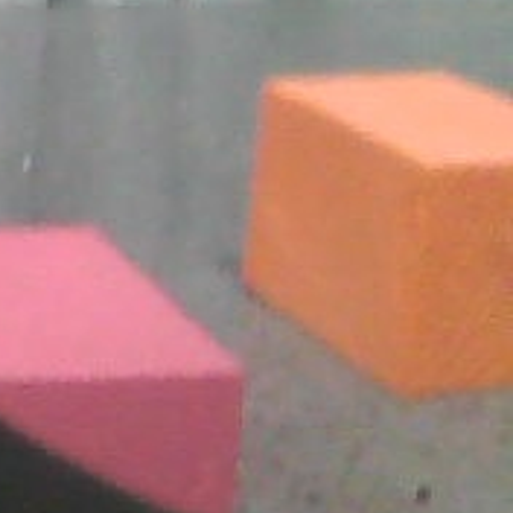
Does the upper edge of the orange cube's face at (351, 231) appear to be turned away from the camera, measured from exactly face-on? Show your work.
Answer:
Normal (right, down, forward): [-0.81, 0.12, -0.57]
Result: No
